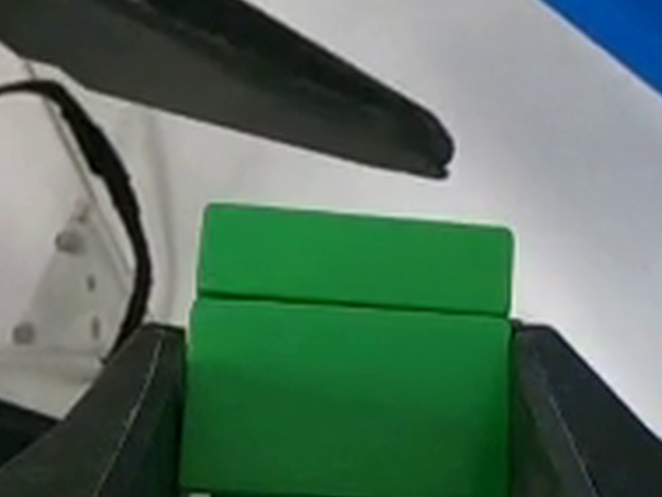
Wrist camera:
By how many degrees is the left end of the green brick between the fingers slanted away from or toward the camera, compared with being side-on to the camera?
2 degrees toward the camera.
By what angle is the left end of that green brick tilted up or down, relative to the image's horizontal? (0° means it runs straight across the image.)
4 degrees up.
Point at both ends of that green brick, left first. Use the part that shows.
[200, 251] and [512, 273]
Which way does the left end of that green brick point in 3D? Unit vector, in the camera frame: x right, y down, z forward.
x=-1.00, y=-0.07, z=-0.01
